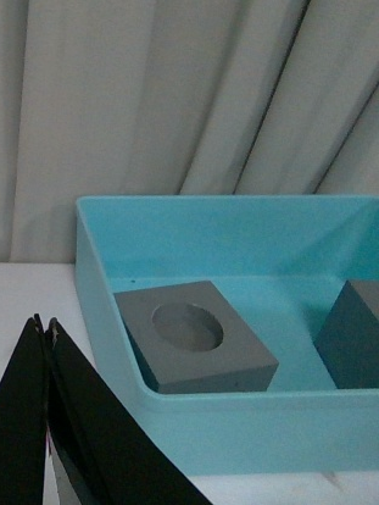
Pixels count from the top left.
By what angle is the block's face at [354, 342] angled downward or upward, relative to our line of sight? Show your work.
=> Normal (right, down, forward): (-0.96, -0.04, -0.28)
Result: 0°
